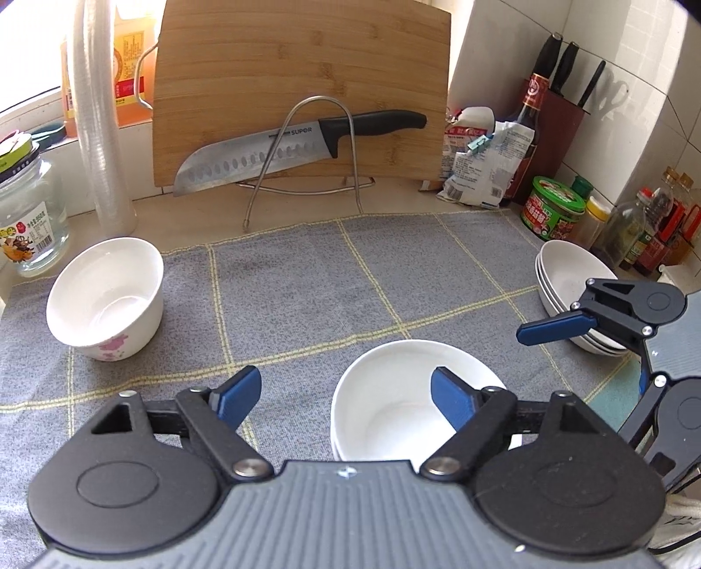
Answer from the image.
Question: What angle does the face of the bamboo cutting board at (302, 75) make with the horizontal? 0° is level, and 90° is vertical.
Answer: 68°

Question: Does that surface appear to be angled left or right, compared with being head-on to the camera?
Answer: right

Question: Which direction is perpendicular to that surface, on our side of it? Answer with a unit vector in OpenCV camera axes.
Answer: [0.35, 0.41, -0.84]

